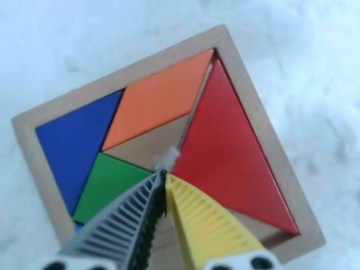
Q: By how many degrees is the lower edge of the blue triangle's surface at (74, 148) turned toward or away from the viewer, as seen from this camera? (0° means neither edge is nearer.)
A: toward the viewer by 1°
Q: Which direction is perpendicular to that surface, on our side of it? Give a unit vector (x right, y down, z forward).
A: [-0.01, -0.06, -1.00]
